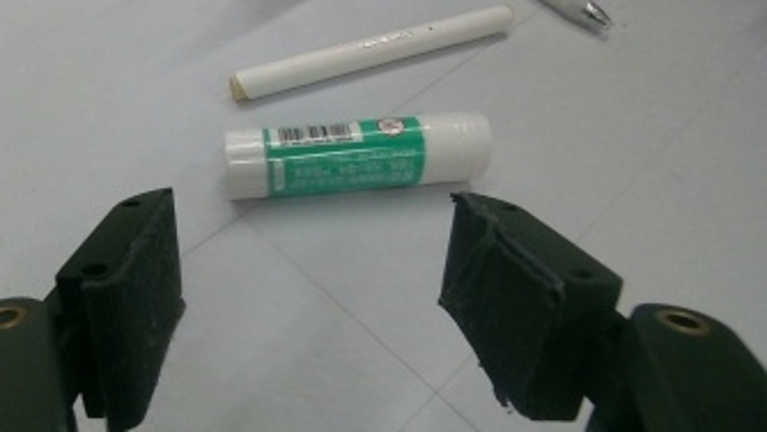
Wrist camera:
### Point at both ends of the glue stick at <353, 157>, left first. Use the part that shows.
<227, 168> and <490, 145>

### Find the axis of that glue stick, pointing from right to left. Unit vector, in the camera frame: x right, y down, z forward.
(-0.96, 0.08, -0.27)

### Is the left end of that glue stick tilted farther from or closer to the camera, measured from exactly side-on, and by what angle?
Closer by 13 degrees.

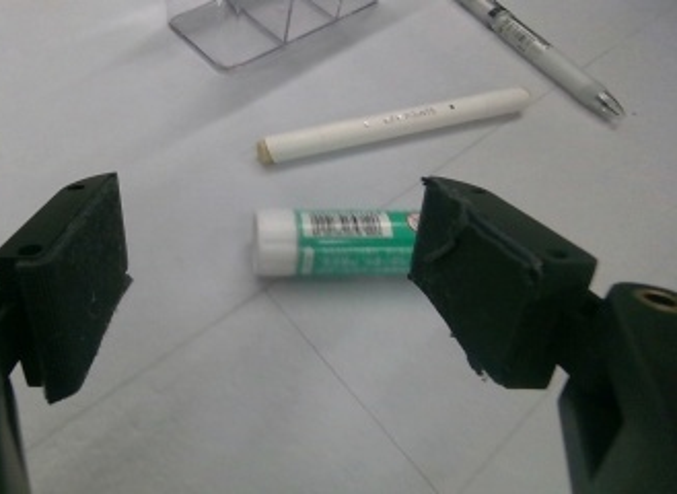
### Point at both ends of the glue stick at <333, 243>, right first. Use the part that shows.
<418, 246> and <254, 241>

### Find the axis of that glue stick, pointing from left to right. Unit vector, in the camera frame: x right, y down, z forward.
(0.97, 0.03, 0.24)

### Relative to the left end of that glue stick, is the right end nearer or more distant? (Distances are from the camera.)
More distant.

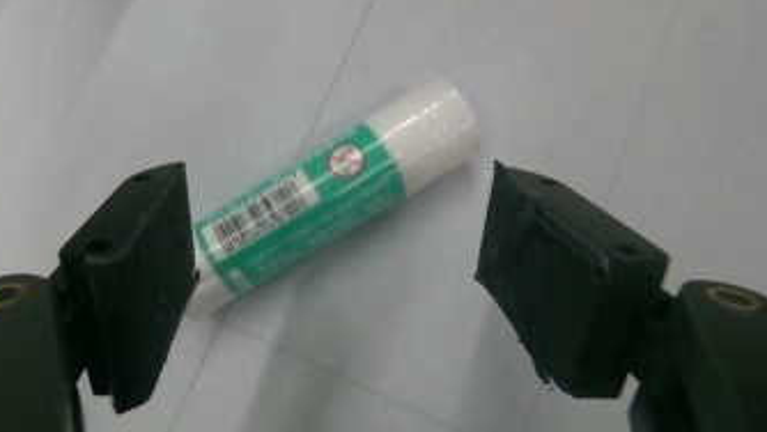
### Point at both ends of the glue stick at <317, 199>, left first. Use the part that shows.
<173, 291> and <469, 104>

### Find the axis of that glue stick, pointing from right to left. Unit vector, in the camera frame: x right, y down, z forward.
(-0.84, 0.53, -0.14)

